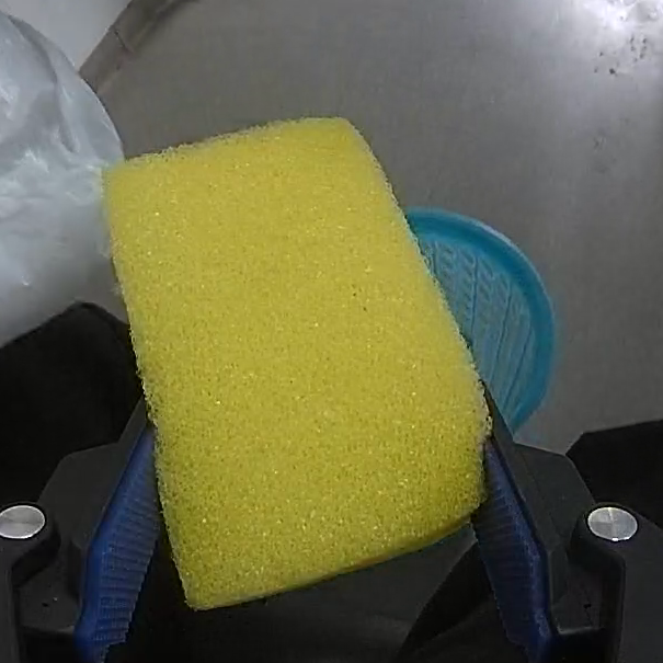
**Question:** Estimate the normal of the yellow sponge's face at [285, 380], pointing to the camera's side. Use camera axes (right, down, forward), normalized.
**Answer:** [-0.05, -0.43, -0.90]

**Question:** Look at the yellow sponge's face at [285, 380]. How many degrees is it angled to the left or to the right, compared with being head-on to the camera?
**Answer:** 7 degrees left

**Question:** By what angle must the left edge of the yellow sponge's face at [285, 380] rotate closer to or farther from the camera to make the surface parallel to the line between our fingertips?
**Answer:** turn it 4 degrees closer to the camera

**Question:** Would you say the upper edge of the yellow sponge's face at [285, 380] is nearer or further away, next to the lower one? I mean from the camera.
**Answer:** further away

